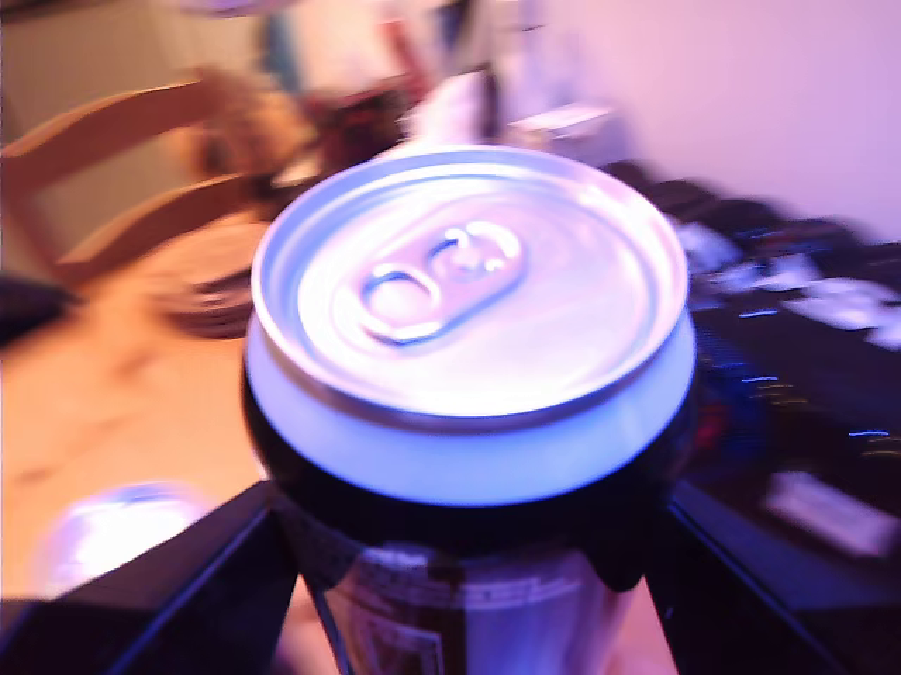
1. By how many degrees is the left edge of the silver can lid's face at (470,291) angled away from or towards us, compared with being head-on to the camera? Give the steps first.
Normal (right, down, forward): (-0.05, -0.67, -0.74)
Result: away by 2°
